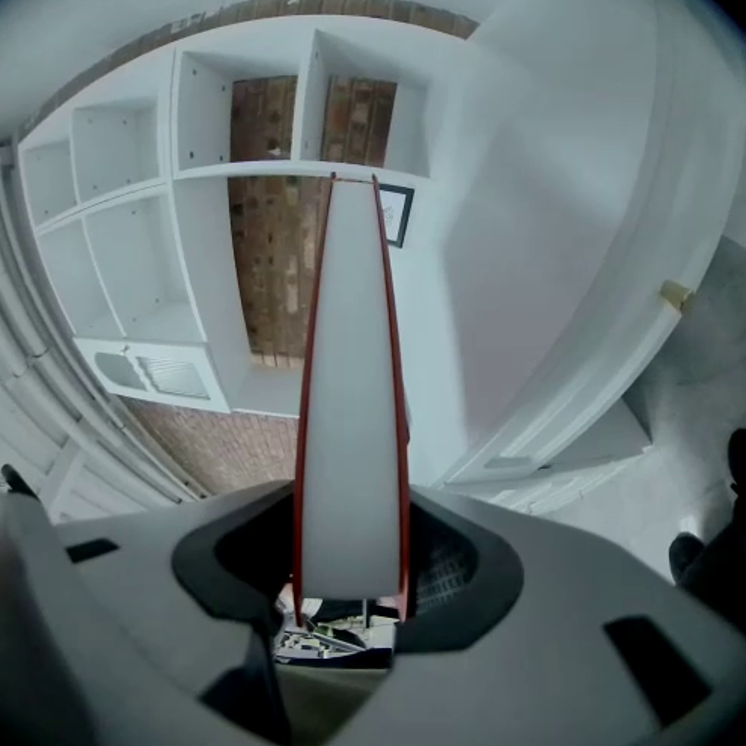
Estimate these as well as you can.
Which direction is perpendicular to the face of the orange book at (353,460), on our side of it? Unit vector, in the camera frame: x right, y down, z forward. (0.15, -0.39, -0.91)
